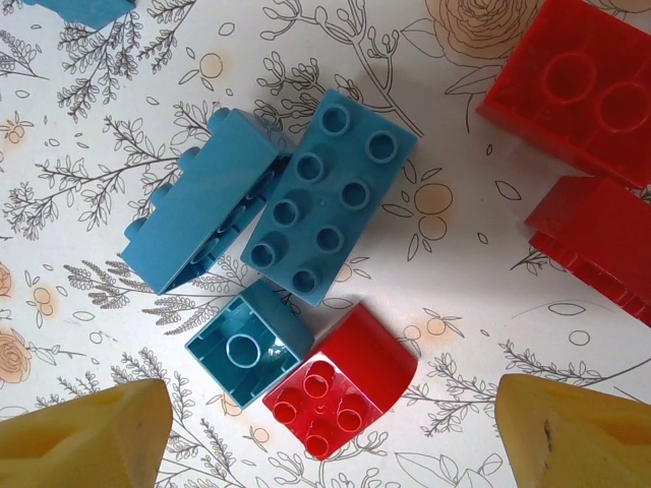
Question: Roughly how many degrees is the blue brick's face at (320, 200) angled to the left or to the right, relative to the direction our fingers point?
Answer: Left by 11 degrees

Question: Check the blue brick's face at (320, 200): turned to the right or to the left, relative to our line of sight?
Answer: Left

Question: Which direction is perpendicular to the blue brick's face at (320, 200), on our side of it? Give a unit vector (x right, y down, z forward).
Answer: [-0.19, 0.19, -0.96]

